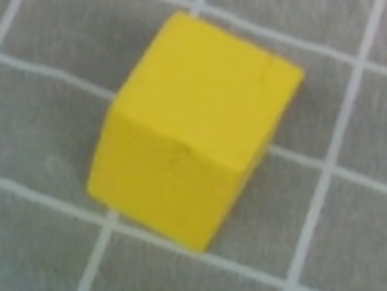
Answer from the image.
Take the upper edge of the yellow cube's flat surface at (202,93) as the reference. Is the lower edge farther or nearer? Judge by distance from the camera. nearer
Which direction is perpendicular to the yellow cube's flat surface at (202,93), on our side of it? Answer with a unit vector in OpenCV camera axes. x=0.23, y=-0.58, z=-0.78
